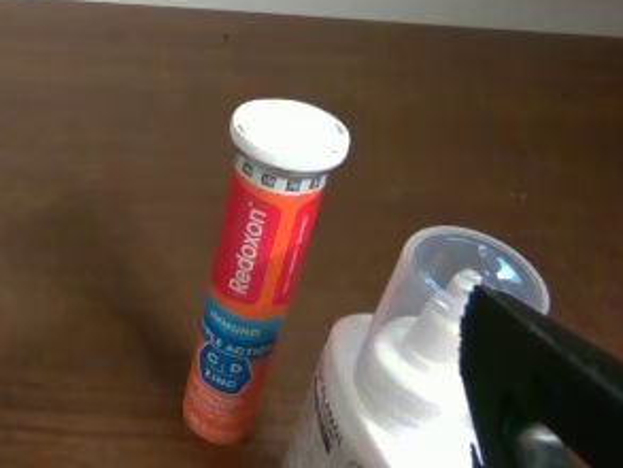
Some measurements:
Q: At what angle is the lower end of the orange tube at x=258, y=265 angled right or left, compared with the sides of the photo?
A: Left by 16 degrees
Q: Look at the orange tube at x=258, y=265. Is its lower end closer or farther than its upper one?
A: Farther
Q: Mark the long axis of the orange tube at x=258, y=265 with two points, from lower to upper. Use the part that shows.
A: x=209, y=441 and x=303, y=102
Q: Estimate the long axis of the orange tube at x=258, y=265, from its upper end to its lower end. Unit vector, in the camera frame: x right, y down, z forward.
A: (-0.25, 0.73, 0.63)
